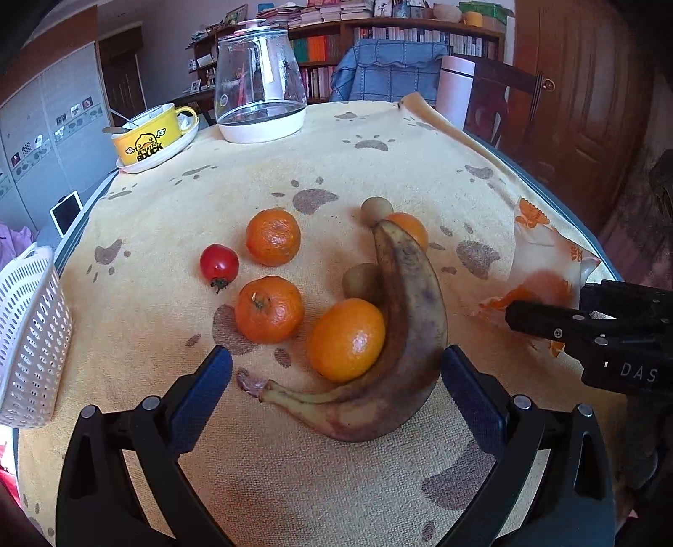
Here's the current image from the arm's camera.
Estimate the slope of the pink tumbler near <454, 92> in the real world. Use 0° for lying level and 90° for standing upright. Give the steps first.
Ends: upper <454, 56>; lower <452, 128>
Axis, lower to upper (right, down, forward): [-0.12, -0.66, -0.74]
Up: [0.00, -0.64, -0.77]
Result: 83 degrees
